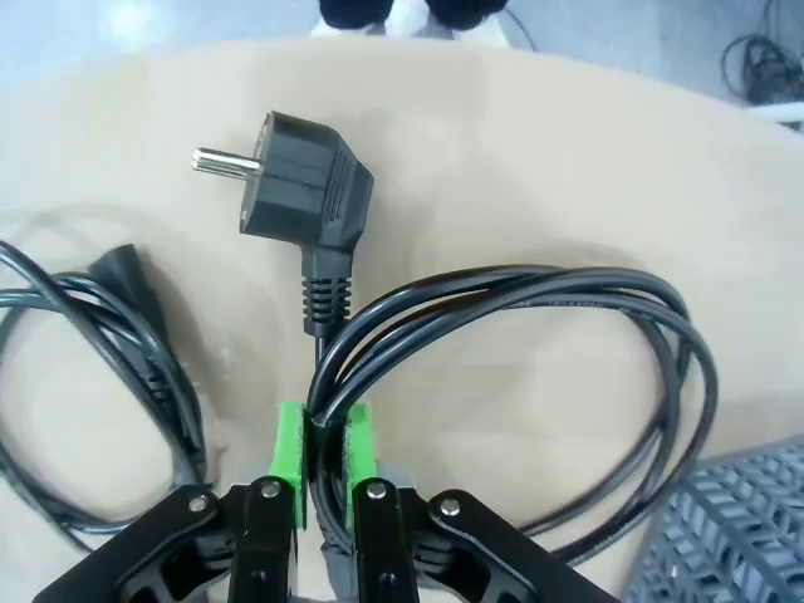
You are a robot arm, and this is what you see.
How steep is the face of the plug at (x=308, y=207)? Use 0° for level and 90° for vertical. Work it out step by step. Normal (right, down, forward): x=0.30, y=0.36, z=-0.89
Up: x=0.04, y=0.24, z=-0.97
Result: 17 deg
